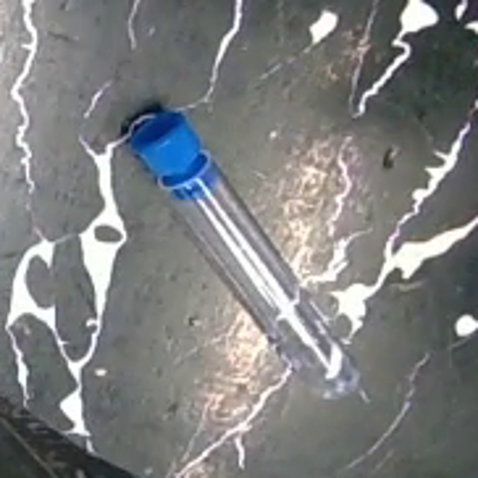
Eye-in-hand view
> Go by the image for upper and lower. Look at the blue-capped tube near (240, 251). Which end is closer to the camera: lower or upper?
The upper end.
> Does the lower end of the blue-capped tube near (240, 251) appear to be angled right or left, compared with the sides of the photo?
Right.
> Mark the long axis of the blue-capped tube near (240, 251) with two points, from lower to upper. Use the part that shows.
(345, 395) and (143, 116)
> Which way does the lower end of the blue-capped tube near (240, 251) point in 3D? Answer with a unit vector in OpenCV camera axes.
(0.43, 0.65, 0.63)
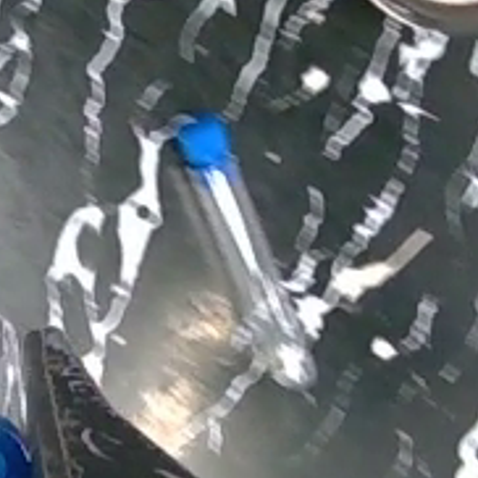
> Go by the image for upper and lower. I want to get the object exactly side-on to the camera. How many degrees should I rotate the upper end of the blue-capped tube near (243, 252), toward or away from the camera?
Turn it away from the camera by 31°.
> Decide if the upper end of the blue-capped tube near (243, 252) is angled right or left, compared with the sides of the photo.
Left.
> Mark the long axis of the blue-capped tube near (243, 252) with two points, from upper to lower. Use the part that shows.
(188, 119) and (298, 388)
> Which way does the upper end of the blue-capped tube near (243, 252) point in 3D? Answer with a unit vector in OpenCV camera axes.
(-0.32, -0.81, -0.49)
